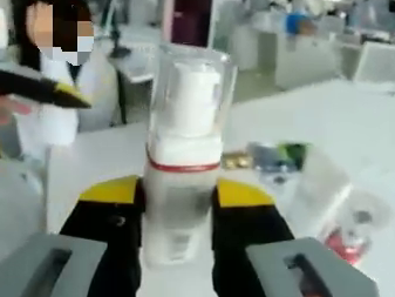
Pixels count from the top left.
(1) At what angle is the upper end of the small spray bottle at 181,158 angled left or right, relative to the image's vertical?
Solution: 7 degrees right
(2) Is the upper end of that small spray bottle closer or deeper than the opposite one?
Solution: closer
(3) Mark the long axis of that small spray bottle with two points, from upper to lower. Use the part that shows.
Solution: 194,47 and 166,268
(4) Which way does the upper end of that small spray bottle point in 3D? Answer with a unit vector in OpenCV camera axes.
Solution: x=0.12, y=-0.84, z=-0.52
